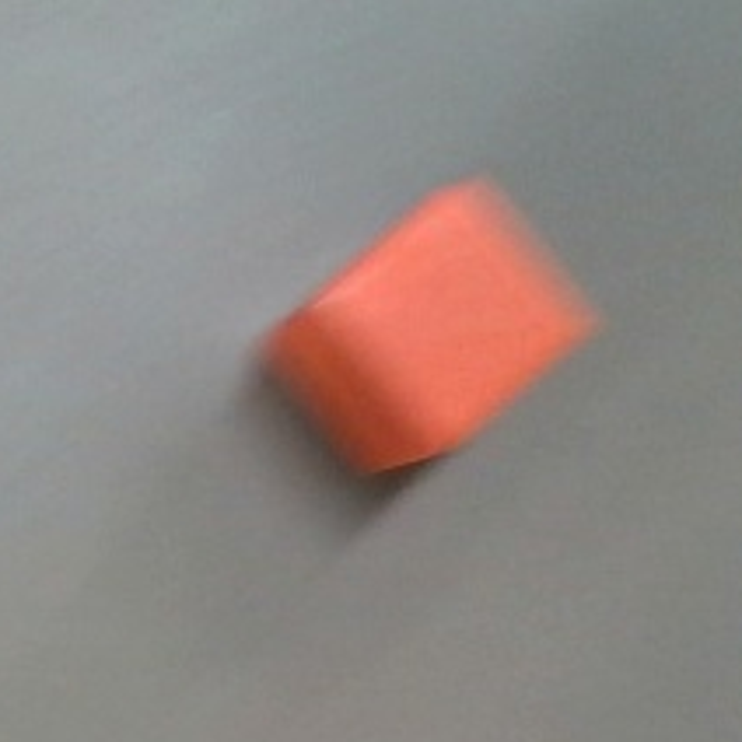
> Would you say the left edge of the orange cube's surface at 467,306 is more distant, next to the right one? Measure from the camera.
No.
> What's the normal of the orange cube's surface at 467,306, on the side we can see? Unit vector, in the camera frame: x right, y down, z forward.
[0.32, -0.15, -0.94]
